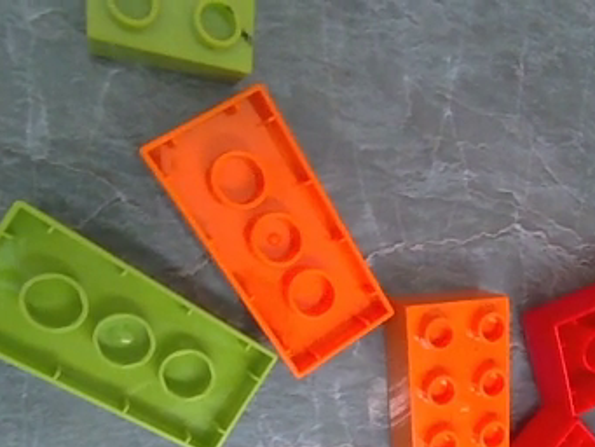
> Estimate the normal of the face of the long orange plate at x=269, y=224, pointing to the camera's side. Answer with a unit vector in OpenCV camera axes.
[0.23, 0.02, -0.97]
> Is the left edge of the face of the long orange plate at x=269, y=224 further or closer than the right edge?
Closer.
